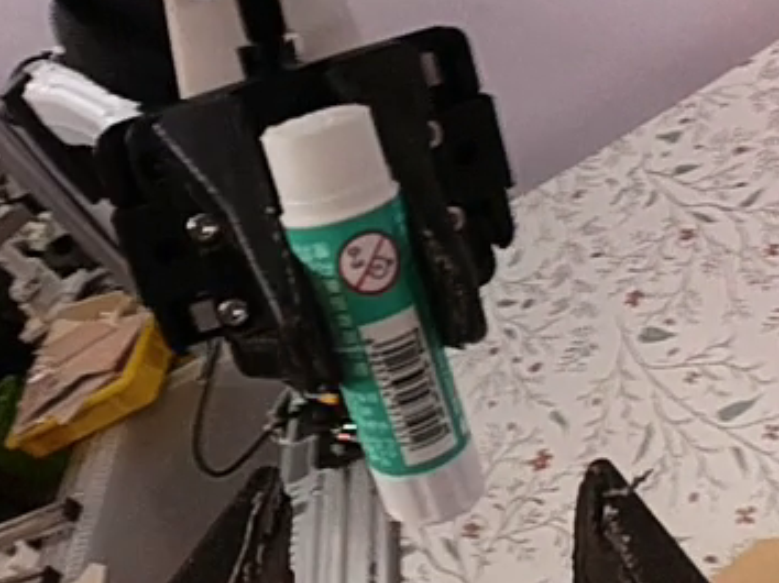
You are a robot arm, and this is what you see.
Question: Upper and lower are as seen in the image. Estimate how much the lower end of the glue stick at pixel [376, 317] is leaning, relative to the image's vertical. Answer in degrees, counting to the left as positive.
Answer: -18

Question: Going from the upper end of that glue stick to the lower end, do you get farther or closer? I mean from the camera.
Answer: Farther

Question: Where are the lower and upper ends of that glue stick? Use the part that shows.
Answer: [444, 521] and [313, 112]

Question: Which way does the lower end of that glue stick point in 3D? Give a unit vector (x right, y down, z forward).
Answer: (0.27, 0.89, 0.37)

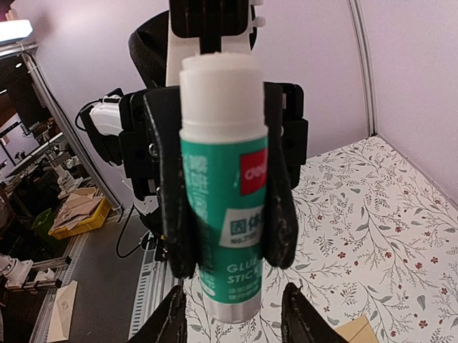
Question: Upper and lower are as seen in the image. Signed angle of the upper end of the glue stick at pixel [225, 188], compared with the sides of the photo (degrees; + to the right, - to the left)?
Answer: -3

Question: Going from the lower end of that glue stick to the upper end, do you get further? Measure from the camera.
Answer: No

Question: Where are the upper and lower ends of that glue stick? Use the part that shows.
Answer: [218, 53] and [233, 323]

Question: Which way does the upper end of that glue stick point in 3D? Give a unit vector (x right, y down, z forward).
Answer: (-0.05, -0.94, -0.34)

